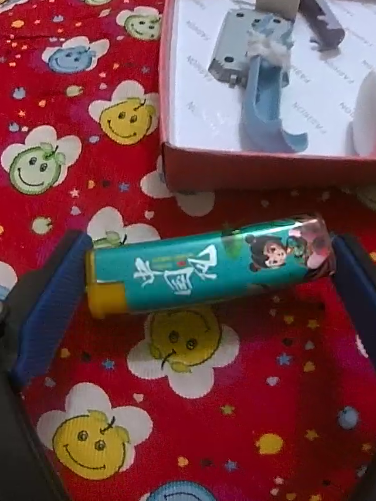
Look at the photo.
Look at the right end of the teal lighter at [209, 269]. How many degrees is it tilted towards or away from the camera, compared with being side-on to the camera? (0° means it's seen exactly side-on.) 4° away.
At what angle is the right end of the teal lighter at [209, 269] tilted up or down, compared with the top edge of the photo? 10° up.
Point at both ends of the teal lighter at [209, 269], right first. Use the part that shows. [331, 242] and [85, 286]
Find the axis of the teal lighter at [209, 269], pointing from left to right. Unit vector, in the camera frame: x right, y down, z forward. [0.99, -0.17, 0.01]
